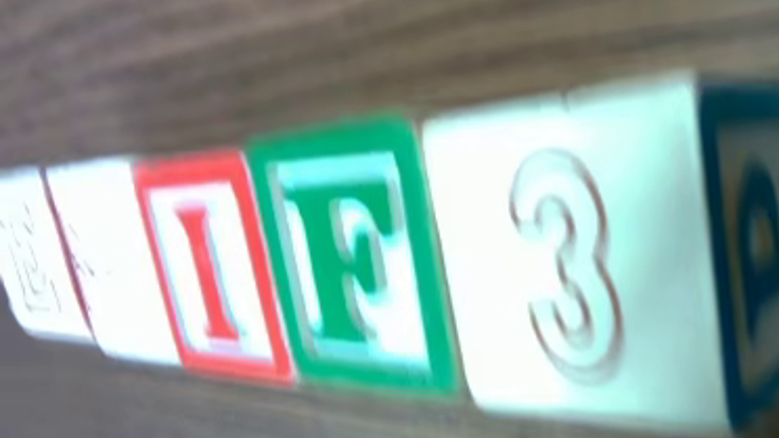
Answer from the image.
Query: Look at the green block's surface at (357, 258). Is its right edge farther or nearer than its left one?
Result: Nearer.
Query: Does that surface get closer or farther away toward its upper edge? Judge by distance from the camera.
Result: Closer.
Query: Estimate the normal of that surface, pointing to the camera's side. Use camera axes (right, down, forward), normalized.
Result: [-0.77, 0.14, -0.62]
